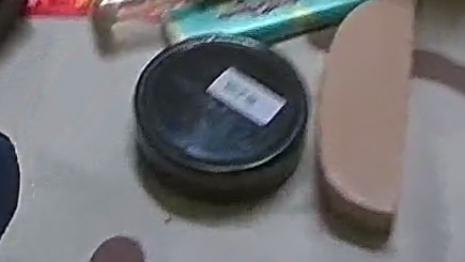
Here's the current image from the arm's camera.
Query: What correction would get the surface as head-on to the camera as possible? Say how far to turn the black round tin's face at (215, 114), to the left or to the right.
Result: 0°
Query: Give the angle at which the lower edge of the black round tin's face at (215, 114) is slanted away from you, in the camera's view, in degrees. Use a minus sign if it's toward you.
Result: -33
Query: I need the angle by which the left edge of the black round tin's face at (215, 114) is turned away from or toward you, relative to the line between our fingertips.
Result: 4° toward
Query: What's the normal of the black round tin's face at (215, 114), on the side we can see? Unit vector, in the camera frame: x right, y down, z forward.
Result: (0.02, -0.52, -0.85)
